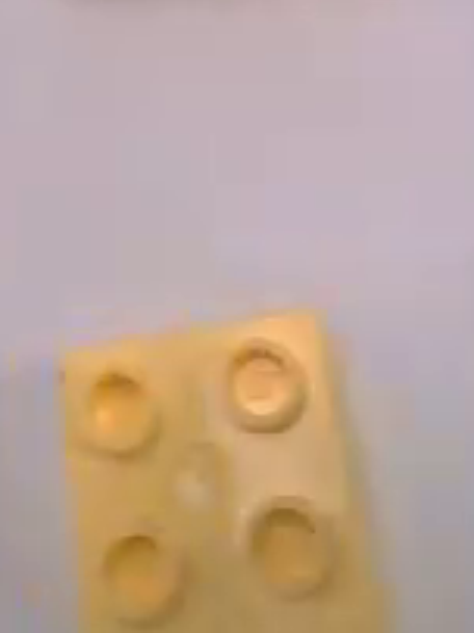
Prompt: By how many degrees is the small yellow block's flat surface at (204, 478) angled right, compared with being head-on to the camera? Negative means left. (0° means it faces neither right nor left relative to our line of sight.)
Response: -10

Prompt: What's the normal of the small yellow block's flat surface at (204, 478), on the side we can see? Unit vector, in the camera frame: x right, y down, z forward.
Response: [-0.14, -0.10, -0.99]

